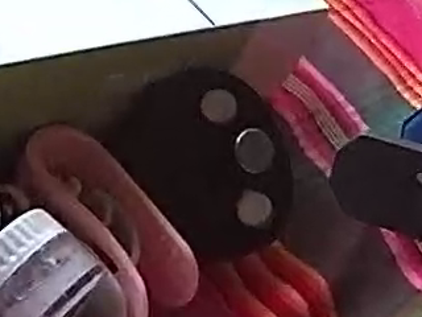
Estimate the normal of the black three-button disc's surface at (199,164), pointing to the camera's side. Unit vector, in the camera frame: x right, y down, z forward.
[0.41, -0.41, -0.82]
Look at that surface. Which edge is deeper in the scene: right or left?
the right edge
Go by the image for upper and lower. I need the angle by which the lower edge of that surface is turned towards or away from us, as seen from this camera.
towards us by 26°
